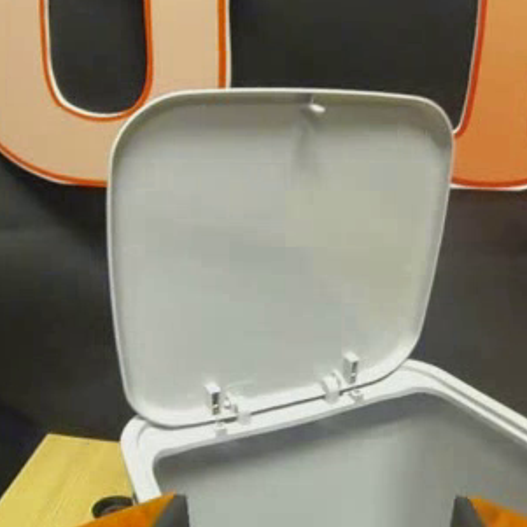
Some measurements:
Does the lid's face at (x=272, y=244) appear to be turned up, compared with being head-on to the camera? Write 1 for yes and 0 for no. 0
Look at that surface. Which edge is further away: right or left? right
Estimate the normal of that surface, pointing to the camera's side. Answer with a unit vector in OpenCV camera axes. [0.44, 0.37, -0.82]
